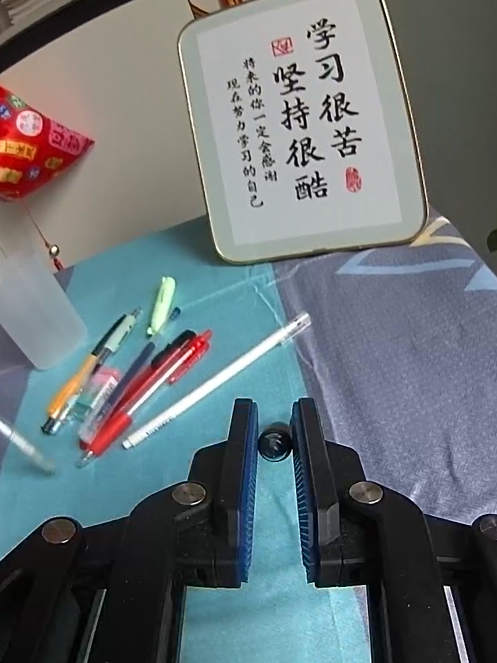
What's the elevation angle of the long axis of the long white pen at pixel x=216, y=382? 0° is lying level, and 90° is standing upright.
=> 0°
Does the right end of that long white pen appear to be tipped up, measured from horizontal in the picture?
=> yes
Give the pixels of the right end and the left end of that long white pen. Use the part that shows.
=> x=309, y=315 and x=122, y=446
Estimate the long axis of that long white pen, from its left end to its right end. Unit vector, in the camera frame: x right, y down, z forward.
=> (0.80, -0.56, 0.21)
